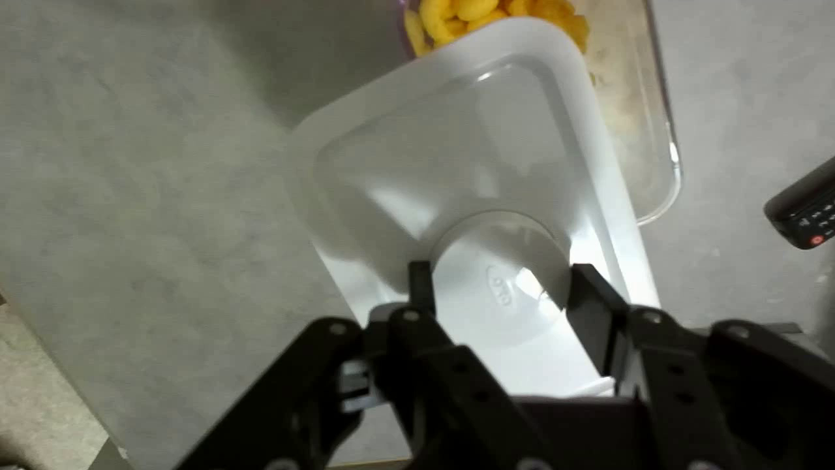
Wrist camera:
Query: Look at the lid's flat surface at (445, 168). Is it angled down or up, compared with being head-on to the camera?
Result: Down.
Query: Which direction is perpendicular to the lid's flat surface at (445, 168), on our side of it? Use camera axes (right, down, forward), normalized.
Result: x=-0.03, y=0.39, z=-0.92
